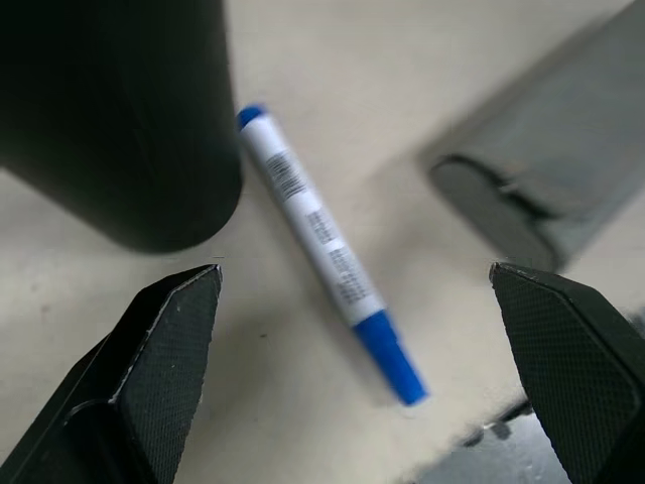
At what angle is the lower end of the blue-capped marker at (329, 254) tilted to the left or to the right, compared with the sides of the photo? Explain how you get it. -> Ends: lower (417, 404); upper (244, 107)
Result: right by 30°
